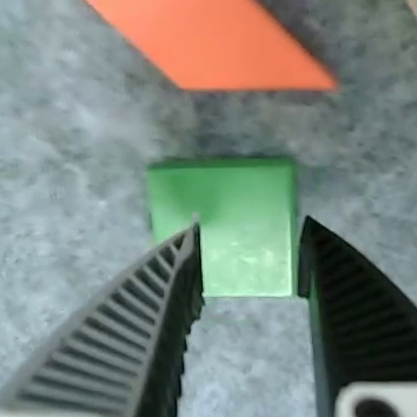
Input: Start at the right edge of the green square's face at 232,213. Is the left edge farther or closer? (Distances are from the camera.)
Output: Farther
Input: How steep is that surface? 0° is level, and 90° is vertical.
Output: 4 degrees
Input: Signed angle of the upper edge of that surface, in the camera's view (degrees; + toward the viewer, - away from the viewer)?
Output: 21
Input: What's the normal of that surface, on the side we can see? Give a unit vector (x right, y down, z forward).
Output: [-0.23, 0.35, -0.91]
